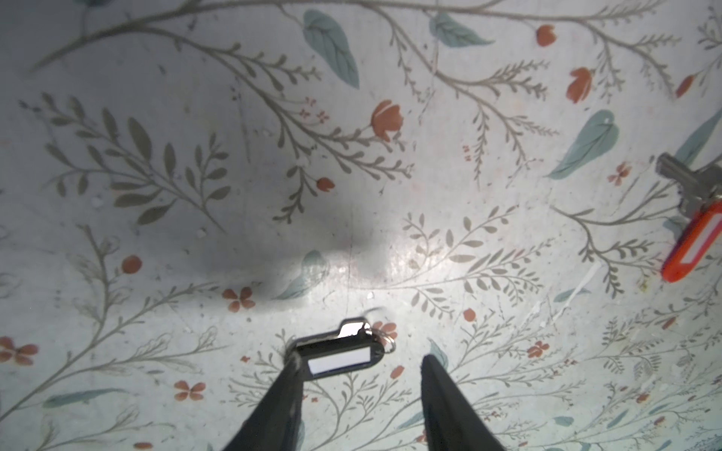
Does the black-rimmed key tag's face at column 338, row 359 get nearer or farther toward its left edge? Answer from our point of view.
Nearer.
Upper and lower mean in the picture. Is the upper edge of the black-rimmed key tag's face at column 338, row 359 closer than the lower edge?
Yes.
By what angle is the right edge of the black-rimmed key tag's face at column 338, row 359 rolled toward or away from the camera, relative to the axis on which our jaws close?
Away by 12 degrees.
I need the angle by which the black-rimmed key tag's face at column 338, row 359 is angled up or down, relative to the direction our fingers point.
Down by 1 degree.
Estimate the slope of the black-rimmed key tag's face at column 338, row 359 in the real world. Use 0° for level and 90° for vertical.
4 degrees.
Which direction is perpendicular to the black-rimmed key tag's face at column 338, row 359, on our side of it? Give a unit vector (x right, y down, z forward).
x=0.22, y=0.45, z=-0.87
